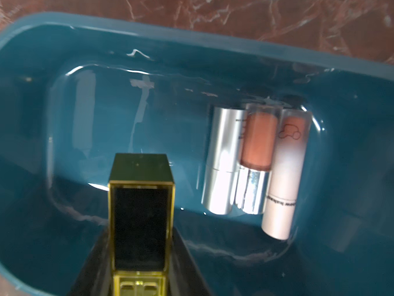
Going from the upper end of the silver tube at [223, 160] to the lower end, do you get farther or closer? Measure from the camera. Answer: farther
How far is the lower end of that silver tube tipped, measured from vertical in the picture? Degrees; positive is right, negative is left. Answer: -9
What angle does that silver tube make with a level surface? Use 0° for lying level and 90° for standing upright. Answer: 0 degrees
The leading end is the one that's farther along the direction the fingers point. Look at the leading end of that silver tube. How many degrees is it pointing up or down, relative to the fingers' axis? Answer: up by 73 degrees
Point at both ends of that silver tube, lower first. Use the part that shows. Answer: [215, 213] and [232, 108]
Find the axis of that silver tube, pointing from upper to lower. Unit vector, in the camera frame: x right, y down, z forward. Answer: x=-0.15, y=0.96, z=0.25
